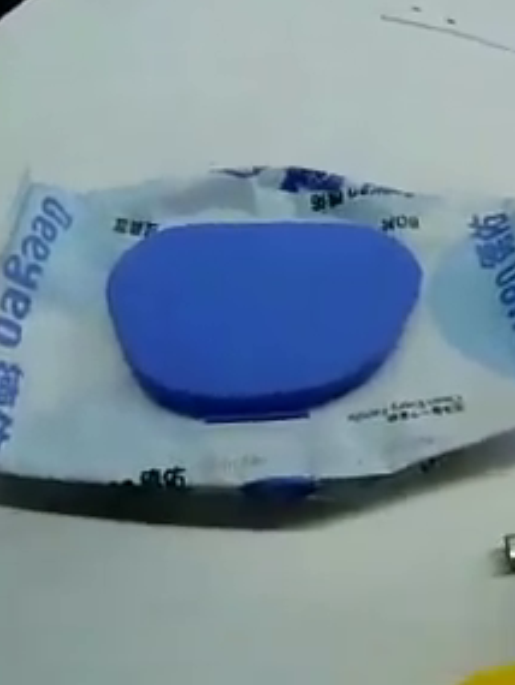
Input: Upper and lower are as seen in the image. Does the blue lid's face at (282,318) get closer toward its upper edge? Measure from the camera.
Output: nope
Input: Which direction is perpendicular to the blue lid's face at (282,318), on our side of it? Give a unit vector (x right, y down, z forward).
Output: (-0.04, -0.59, -0.81)
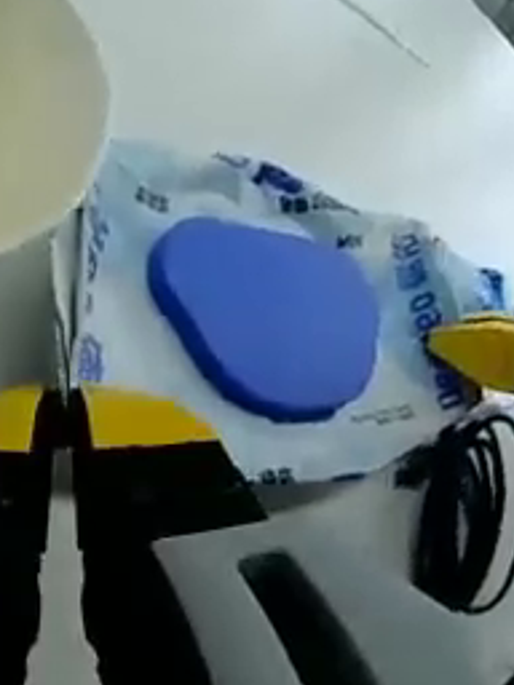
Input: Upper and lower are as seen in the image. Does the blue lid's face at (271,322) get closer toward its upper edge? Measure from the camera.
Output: nope
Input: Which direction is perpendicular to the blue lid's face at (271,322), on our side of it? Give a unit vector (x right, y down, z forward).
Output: (0.66, -0.29, -0.69)
